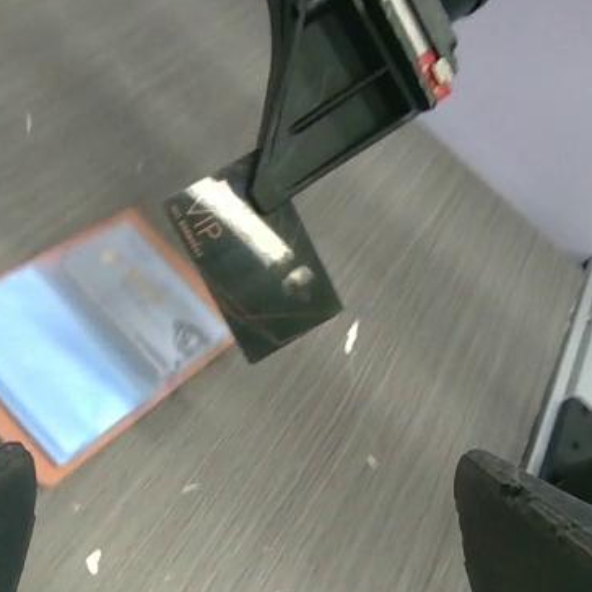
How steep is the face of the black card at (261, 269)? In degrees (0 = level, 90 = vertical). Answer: 38 degrees.
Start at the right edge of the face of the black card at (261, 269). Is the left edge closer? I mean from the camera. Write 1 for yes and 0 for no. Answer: 1
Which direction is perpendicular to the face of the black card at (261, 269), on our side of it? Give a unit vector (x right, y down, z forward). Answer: x=0.28, y=0.01, z=-0.96
